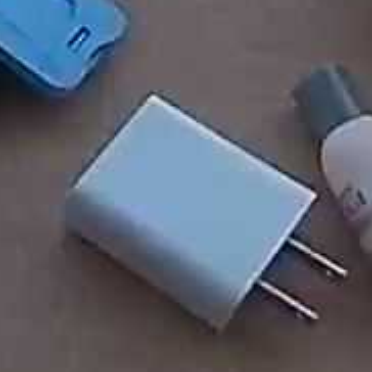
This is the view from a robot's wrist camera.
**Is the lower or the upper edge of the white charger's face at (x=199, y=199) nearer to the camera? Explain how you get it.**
Normal (right, down, forward): x=0.13, y=-0.41, z=-0.90
Result: Lower

